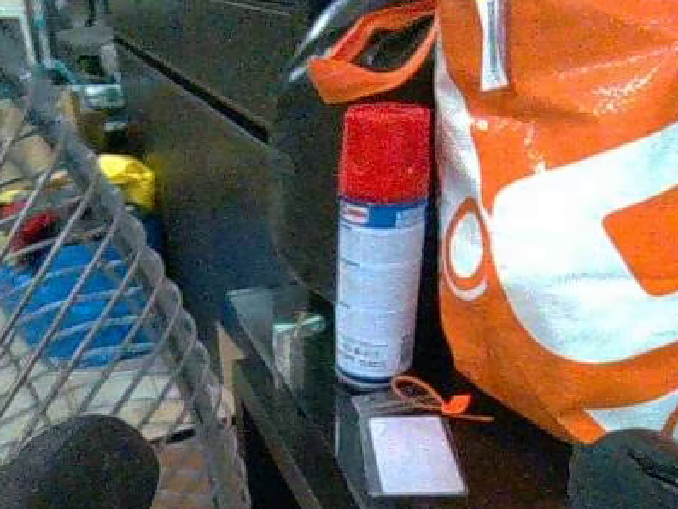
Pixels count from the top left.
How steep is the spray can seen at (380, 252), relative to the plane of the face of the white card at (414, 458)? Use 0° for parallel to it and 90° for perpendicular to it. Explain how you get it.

Ends: upper (389, 103); lower (372, 389)
Axis, lower to upper (right, down, forward): (0.02, -0.93, -0.37)
Other normal: (0.01, -0.91, -0.42)
Result: 86°.

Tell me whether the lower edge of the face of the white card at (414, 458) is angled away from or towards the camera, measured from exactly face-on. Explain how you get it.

Normal (right, down, forward): (0.01, -0.91, -0.42)
Result: Towards.

